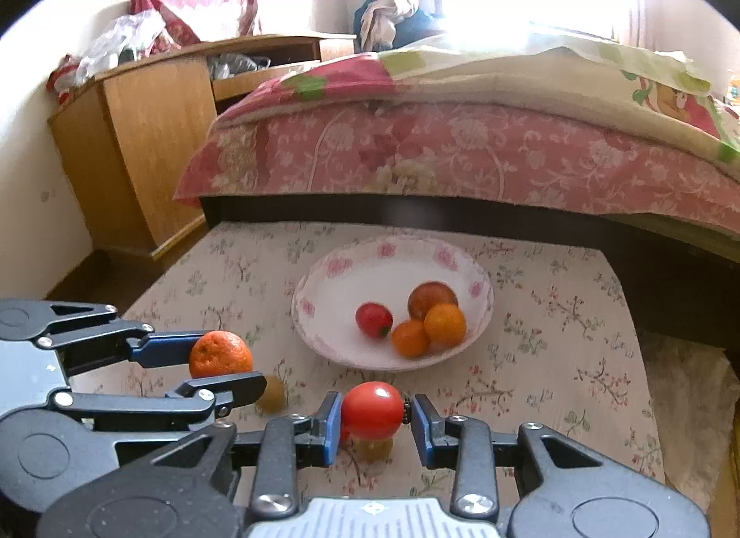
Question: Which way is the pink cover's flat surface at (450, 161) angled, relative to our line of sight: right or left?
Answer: Left

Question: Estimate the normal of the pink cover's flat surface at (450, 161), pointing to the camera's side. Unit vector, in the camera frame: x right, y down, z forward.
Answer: (-0.37, 0.27, -0.89)

